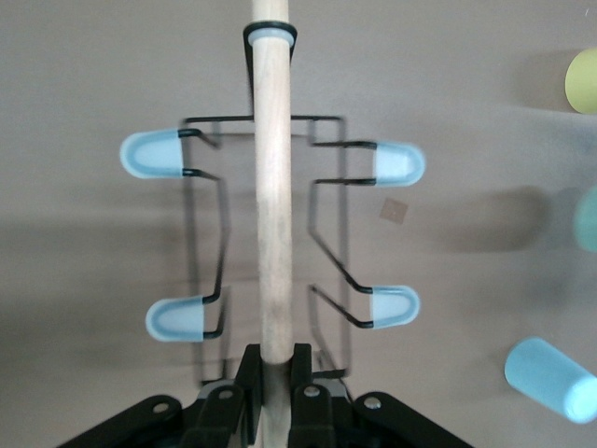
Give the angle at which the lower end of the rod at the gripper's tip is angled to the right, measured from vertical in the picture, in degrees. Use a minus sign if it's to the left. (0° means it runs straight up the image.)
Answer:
1
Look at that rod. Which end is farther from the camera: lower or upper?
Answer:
lower
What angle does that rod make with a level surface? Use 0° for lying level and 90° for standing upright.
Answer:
1°
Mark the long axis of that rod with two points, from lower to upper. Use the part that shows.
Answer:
(277, 447) and (273, 37)
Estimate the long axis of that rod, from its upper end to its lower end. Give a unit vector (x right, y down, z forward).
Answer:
(0.00, 0.99, 0.13)
